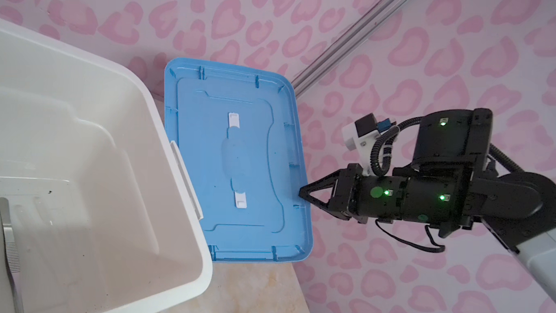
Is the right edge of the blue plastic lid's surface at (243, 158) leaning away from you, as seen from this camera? yep
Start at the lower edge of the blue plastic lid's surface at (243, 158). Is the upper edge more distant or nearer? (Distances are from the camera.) more distant
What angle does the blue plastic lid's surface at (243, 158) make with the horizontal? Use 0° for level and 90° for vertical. 26 deg
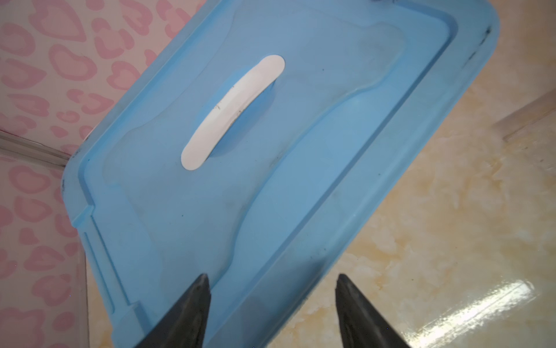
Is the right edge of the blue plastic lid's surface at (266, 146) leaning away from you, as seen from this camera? nope
